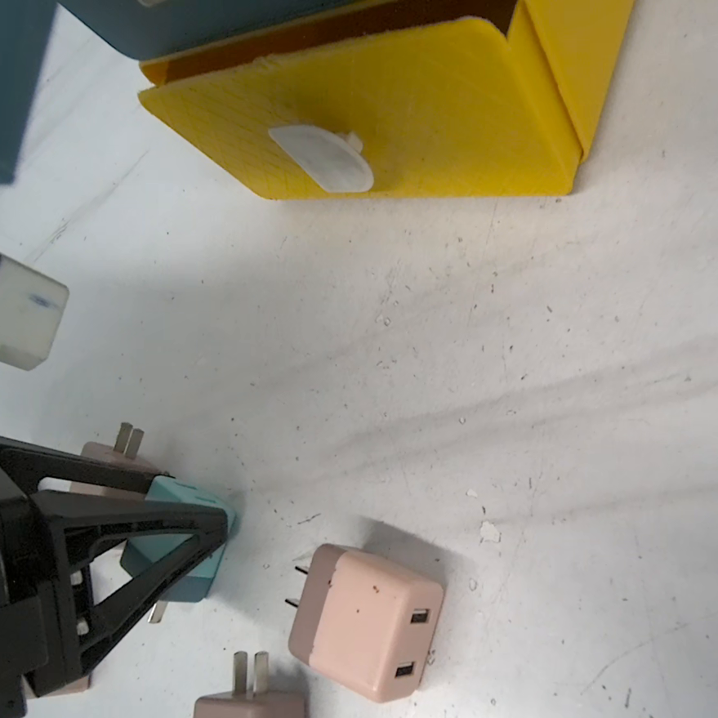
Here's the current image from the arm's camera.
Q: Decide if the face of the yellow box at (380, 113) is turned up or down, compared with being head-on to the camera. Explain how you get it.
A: Normal (right, down, forward): (-0.30, 0.93, -0.19)
Result: down
